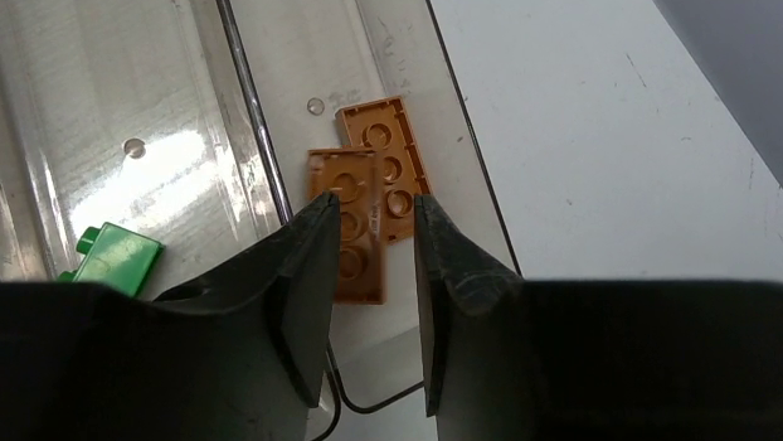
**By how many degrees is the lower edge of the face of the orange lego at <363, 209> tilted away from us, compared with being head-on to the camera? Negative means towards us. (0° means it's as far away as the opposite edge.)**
-16

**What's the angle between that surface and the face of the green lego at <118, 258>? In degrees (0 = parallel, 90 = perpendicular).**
22°

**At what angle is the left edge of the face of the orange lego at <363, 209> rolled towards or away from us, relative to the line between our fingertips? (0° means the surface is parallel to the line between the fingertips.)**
3° towards us

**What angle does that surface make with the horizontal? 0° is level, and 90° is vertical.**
22°

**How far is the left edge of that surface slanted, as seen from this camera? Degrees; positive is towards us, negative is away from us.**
0

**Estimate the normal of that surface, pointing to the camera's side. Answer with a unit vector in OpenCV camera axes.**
(0.05, -0.26, -0.97)

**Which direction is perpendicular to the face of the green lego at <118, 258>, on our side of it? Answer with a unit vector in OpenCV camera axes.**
(0.37, -0.04, -0.93)

